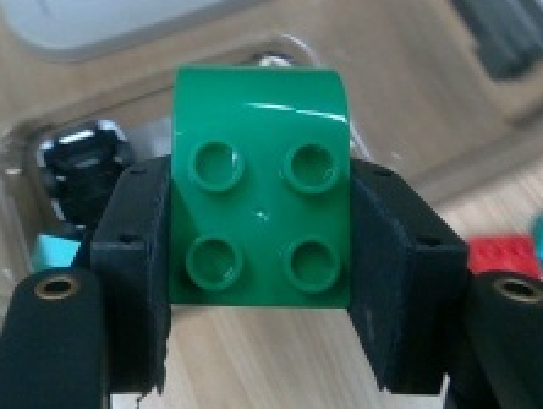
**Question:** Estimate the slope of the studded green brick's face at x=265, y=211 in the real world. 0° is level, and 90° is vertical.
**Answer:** 16 degrees.

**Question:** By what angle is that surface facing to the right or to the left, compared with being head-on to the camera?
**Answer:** Right by 4 degrees.

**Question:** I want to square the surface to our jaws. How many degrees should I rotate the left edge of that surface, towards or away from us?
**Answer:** Turn it towards us by 3 degrees.

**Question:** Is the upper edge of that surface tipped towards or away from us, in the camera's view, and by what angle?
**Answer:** 0 degrees.

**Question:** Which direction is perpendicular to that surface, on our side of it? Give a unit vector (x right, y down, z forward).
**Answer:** x=0.09, y=-0.01, z=-1.00

